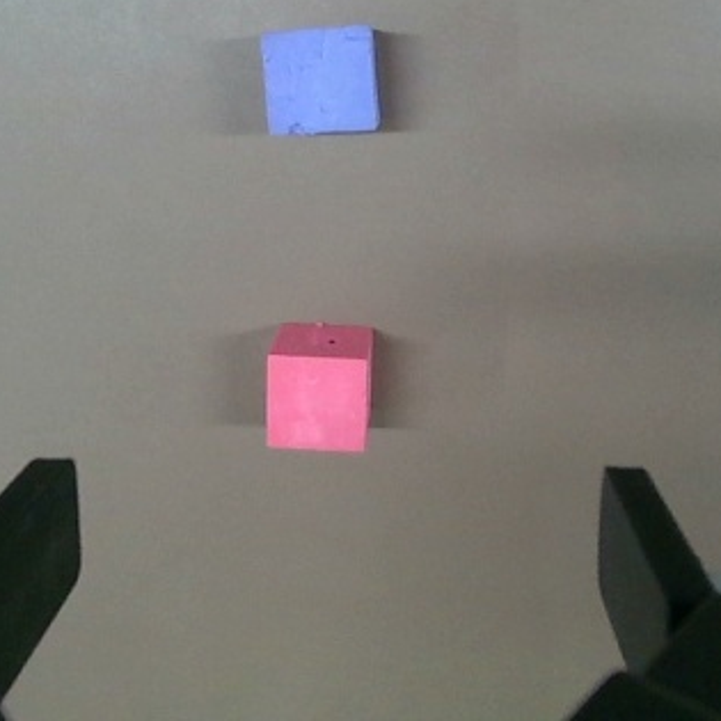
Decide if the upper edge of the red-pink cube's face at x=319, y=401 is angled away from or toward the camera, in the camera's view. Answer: Toward.
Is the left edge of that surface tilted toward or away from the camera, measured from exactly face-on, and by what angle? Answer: 5° away.
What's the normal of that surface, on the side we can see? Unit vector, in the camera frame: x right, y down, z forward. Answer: (-0.04, 0.32, -0.95)
